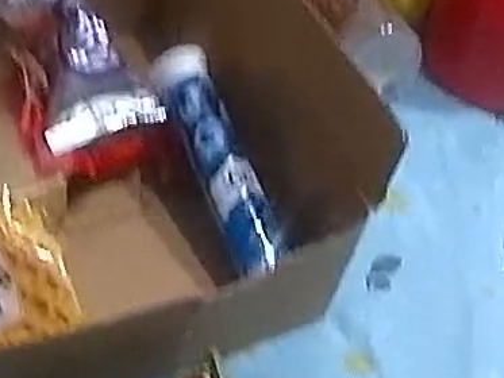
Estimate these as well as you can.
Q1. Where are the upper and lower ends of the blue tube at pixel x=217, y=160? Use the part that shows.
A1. x=168, y=50 and x=266, y=272

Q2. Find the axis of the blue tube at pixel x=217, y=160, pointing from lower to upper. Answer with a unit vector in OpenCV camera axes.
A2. [-0.39, -0.88, 0.27]

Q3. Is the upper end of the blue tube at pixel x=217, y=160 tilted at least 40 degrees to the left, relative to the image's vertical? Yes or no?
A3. no

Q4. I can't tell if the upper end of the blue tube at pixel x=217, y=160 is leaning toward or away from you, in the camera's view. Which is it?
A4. away

